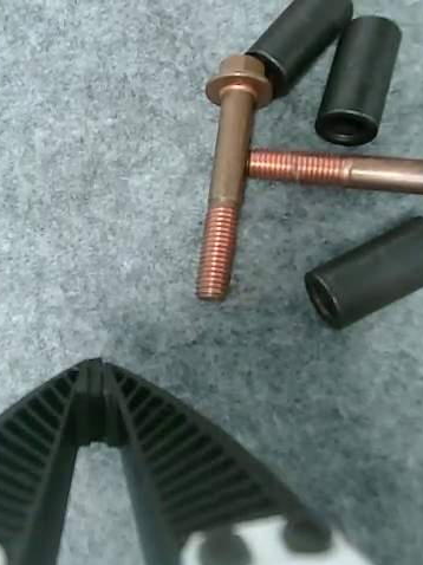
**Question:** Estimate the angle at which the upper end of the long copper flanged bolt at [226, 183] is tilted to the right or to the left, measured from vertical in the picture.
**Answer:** 8 deg right.

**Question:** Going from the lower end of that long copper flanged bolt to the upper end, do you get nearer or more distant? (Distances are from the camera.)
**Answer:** More distant.

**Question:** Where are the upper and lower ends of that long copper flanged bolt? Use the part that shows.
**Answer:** [244, 55] and [210, 300]

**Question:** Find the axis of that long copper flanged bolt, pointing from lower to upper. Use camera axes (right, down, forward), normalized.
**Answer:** x=0.13, y=-0.98, z=0.18

